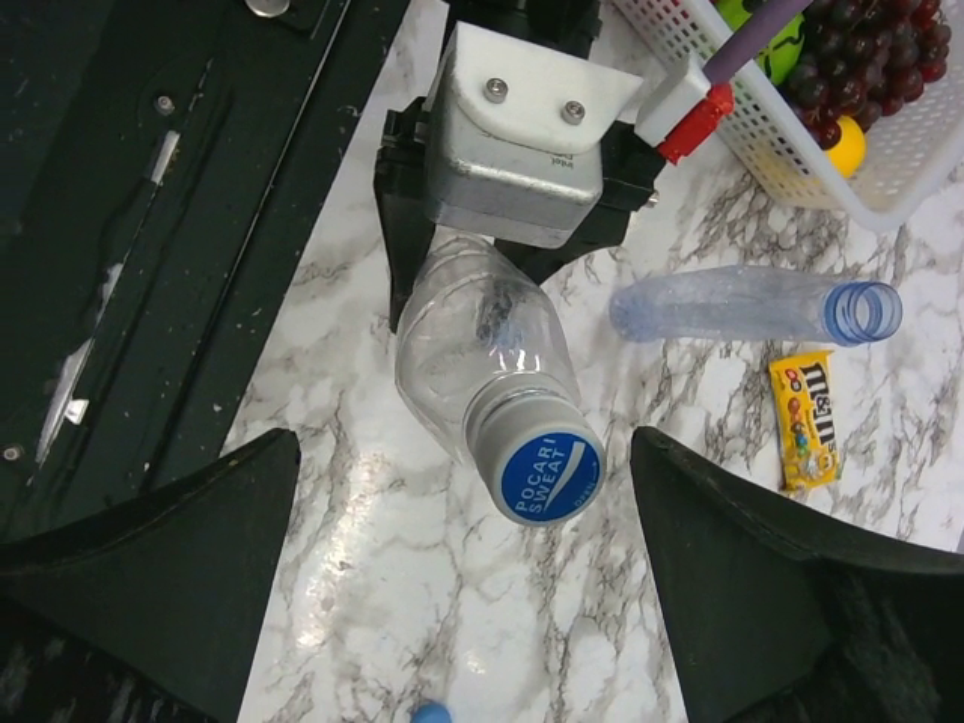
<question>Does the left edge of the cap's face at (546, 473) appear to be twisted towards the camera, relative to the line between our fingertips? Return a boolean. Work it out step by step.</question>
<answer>Normal (right, down, forward): x=0.19, y=0.36, z=-0.91
Line between the fingertips: x=1.00, y=-0.01, z=-0.01
Result: True</answer>
